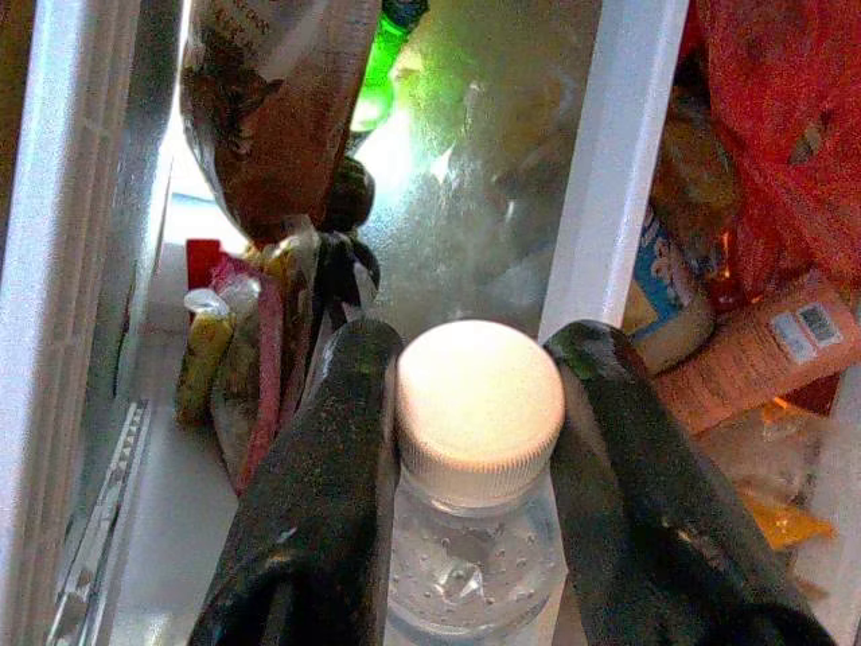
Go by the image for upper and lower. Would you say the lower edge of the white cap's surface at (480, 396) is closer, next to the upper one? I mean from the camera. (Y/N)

Y

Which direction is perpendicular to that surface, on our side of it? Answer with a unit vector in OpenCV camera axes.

(0.04, -0.65, -0.76)

